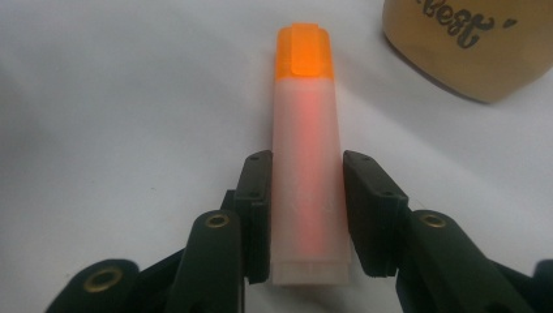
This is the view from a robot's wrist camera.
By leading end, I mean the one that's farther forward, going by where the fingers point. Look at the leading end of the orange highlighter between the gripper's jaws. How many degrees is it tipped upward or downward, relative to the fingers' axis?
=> 44° up.
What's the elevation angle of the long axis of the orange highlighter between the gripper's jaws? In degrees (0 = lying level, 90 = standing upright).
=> 2°.
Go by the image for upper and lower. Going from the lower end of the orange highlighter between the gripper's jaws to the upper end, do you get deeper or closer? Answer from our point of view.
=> Deeper.
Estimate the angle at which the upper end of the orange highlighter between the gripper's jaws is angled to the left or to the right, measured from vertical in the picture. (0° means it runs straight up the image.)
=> 2° left.
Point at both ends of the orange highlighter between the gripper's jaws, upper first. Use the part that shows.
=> [302, 23] and [312, 285]
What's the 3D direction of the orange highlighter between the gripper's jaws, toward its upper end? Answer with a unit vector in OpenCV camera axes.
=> [0.02, -0.89, 0.46]
